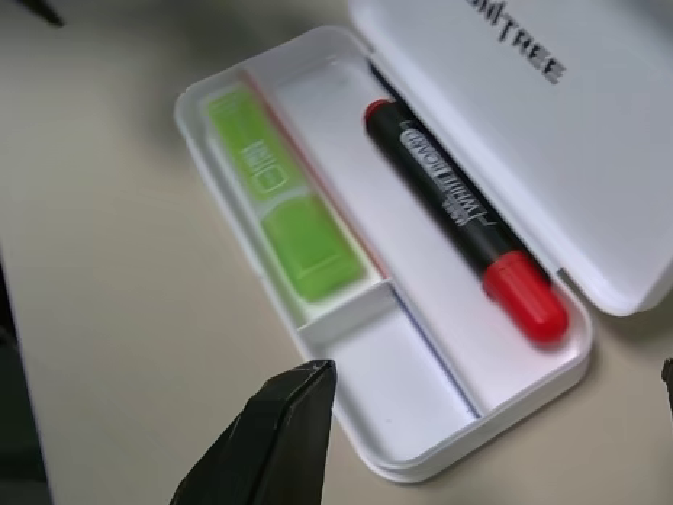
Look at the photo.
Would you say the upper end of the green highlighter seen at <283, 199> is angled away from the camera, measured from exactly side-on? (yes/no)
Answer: Yes.
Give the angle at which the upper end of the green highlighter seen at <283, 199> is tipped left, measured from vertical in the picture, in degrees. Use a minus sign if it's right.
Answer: 29
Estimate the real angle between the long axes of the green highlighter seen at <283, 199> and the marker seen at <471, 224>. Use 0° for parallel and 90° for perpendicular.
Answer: 3 degrees.
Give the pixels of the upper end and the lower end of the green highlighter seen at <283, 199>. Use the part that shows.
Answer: <225, 93> and <335, 293>
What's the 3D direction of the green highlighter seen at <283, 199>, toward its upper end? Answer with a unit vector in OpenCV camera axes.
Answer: x=-0.40, y=-0.72, z=0.57
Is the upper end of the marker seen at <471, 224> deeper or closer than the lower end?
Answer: Deeper.
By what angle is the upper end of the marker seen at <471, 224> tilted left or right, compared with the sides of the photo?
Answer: 39 degrees left.
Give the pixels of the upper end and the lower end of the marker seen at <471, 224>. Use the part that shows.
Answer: <373, 102> and <561, 338>
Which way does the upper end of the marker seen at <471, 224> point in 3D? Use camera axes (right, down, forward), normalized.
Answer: x=-0.44, y=-0.69, z=0.58
